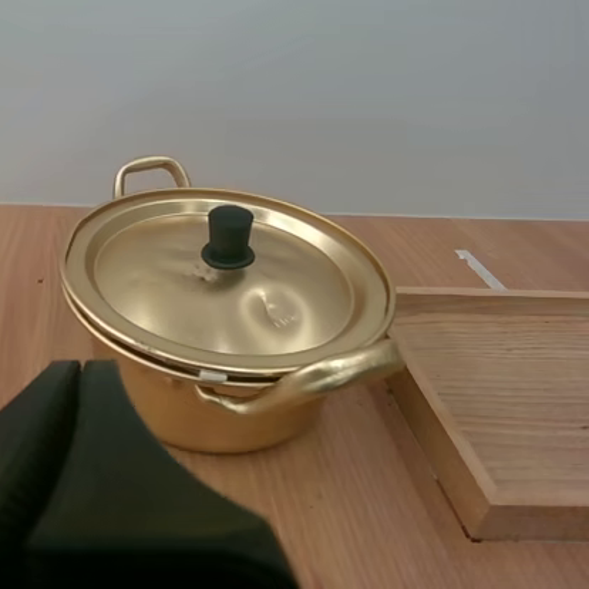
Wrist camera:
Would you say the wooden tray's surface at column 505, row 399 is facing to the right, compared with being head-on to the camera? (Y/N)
Y
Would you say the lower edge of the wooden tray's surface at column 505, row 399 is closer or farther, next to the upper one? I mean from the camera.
closer
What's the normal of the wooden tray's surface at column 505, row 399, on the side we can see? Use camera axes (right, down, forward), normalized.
[0.19, -0.81, -0.55]
